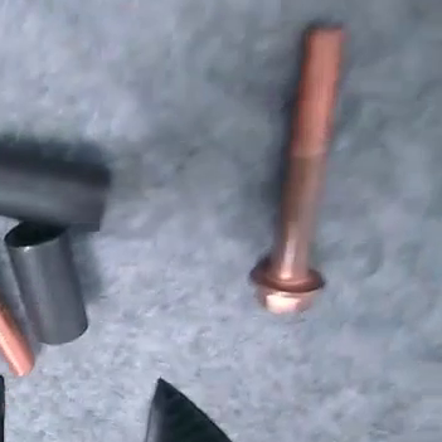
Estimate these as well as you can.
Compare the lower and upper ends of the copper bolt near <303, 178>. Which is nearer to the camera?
Upper.
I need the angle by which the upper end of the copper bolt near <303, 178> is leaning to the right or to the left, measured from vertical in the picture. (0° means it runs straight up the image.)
9 degrees right.
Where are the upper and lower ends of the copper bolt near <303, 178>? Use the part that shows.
<328, 26> and <281, 313>
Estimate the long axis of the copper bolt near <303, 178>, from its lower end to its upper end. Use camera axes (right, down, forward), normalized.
(0.07, -0.94, -0.32)
